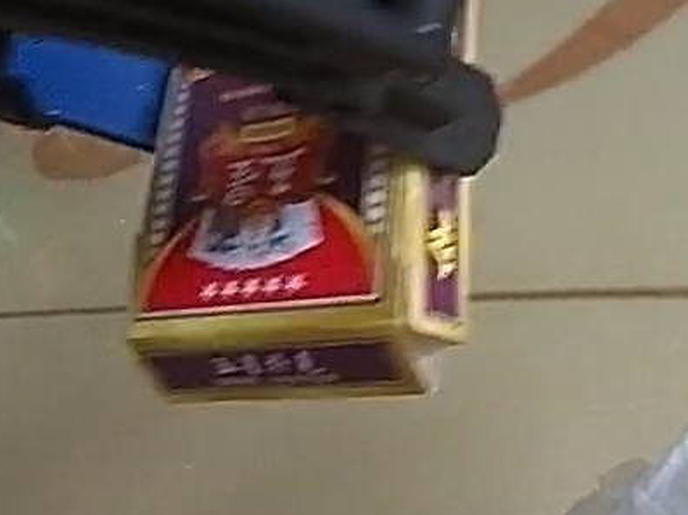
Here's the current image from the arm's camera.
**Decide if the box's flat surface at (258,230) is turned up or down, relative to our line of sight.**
up

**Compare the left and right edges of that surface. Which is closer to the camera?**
the right edge

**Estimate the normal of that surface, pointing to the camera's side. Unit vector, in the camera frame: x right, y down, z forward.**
x=-0.48, y=-0.32, z=-0.82

